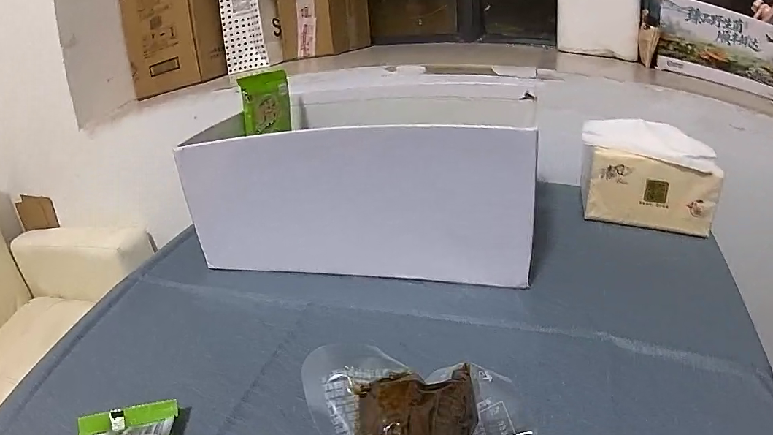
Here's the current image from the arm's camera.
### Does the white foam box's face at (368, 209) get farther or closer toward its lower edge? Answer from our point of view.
farther

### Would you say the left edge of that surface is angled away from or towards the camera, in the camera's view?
away from the camera

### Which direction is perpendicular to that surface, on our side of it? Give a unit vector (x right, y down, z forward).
[-0.28, 0.44, -0.85]

